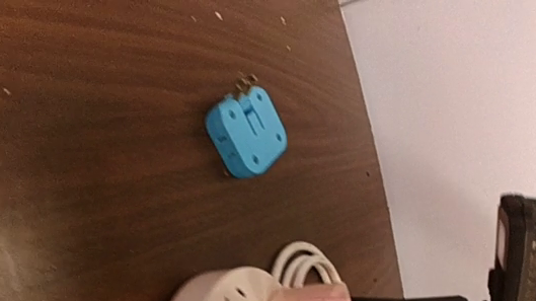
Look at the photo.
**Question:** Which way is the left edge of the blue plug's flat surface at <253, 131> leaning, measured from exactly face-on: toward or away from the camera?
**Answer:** toward

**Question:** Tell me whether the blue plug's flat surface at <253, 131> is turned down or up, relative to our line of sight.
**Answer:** up

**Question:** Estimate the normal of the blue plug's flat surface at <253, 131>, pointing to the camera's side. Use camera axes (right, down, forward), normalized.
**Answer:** (0.78, -0.27, -0.56)

